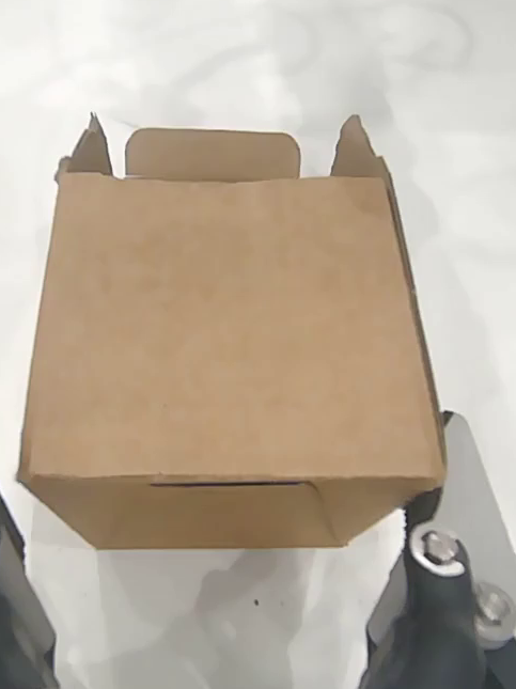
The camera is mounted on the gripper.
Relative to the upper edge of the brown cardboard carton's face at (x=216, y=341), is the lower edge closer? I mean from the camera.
yes
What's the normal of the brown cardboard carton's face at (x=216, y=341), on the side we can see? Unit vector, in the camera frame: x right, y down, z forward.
x=0.11, y=-0.43, z=-0.90
